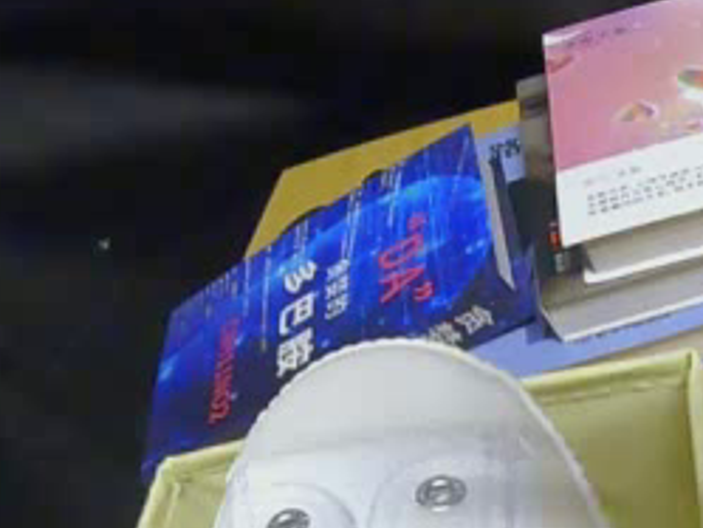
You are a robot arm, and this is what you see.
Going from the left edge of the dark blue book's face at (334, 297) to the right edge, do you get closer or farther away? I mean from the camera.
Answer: Closer
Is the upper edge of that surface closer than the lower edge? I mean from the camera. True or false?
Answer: False
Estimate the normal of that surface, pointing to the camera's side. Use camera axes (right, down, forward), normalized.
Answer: (-0.63, -0.59, -0.51)
